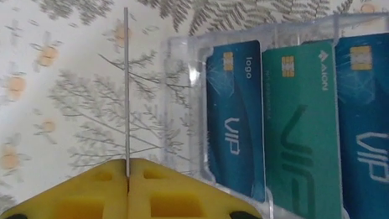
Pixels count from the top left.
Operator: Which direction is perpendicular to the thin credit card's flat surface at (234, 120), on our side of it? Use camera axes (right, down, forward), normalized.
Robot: (-0.81, 0.05, -0.58)
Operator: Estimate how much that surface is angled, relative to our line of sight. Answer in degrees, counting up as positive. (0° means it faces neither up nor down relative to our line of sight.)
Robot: -6
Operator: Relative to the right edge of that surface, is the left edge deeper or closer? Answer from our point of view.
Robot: Deeper
